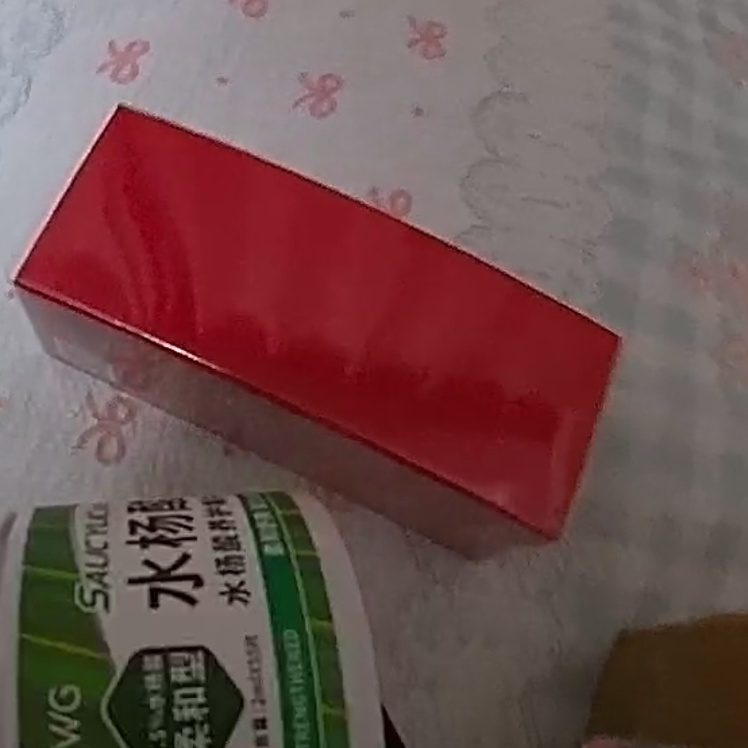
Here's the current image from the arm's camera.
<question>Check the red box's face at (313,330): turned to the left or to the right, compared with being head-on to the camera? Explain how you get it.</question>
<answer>Normal (right, down, forward): x=0.25, y=-0.28, z=-0.93
Result: Right</answer>
